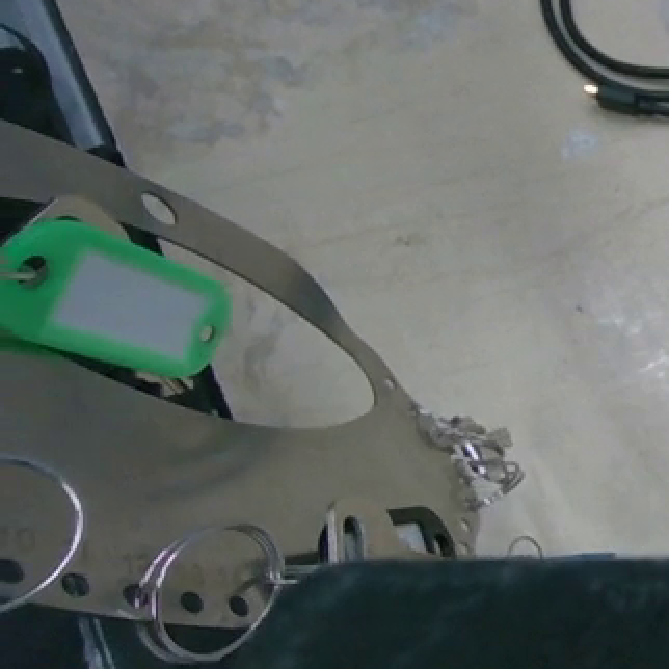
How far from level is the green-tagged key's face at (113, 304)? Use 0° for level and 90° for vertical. 77 degrees
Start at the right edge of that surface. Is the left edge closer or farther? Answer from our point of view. closer
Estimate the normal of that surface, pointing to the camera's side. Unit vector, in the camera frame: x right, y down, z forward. [0.74, 0.09, -0.67]
